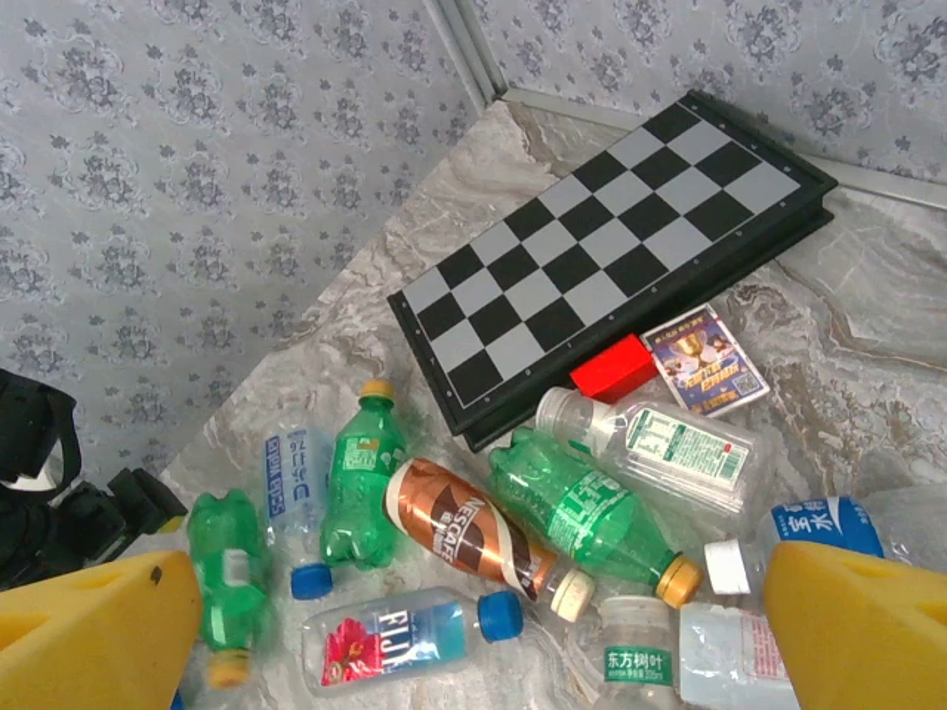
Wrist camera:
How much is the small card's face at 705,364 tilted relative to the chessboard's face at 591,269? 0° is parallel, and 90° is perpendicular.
1 deg
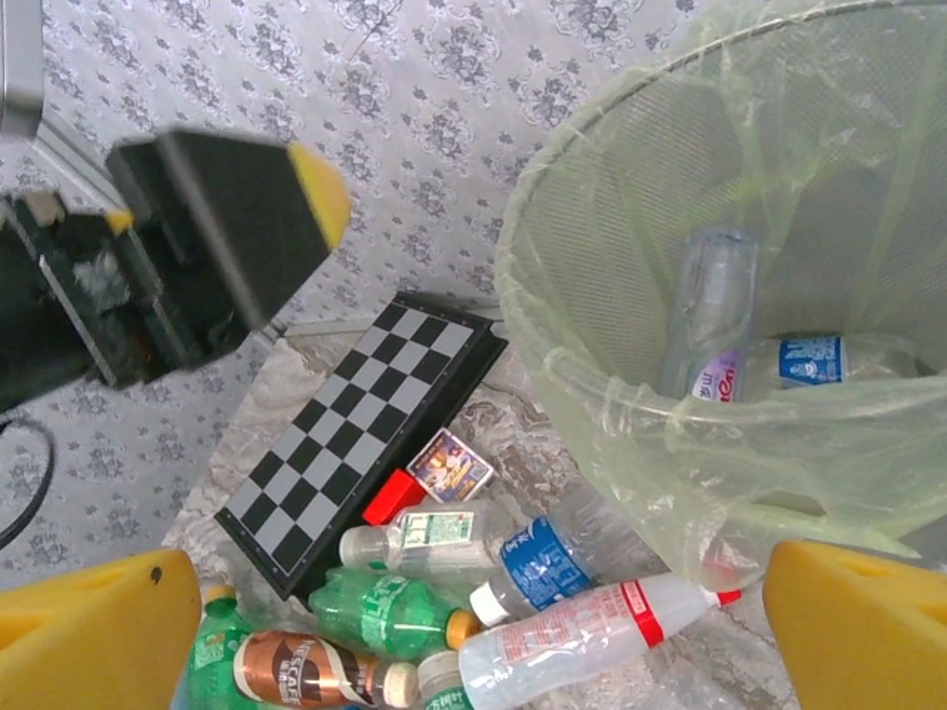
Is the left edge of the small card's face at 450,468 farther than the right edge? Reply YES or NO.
YES
